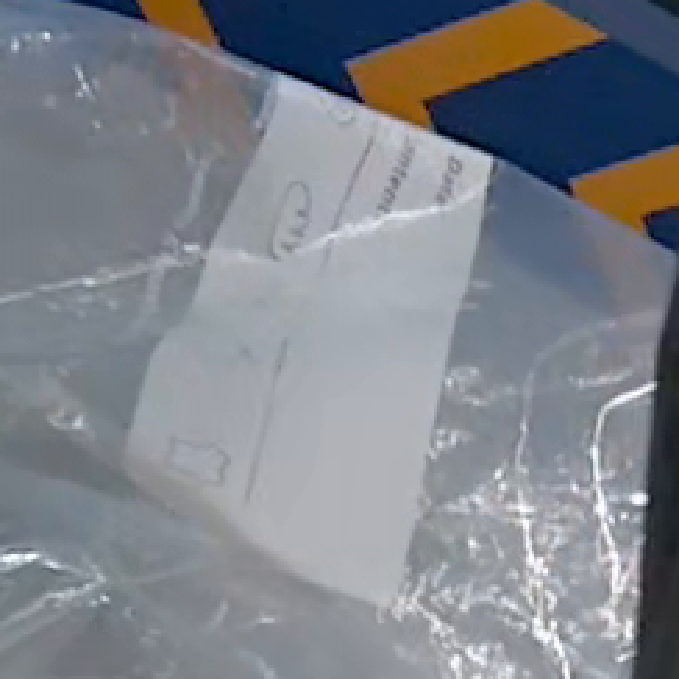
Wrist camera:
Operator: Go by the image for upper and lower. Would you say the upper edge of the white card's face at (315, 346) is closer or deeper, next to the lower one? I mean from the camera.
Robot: deeper
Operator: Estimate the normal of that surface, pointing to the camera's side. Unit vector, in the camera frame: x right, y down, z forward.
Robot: [0.26, -0.58, -0.77]
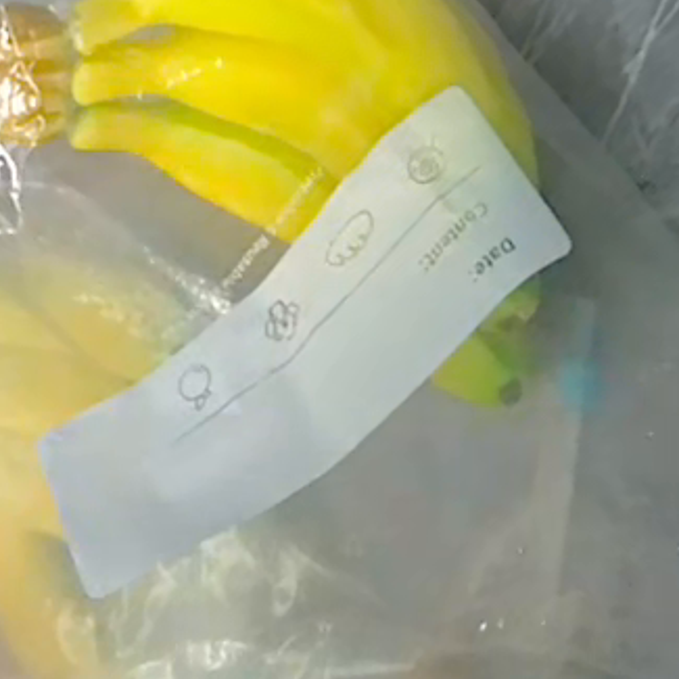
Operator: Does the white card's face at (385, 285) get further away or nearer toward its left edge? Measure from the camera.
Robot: further away
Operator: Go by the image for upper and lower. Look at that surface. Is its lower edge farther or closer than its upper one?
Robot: closer
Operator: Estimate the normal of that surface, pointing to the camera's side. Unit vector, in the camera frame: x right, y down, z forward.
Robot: [-0.53, -0.24, -0.81]
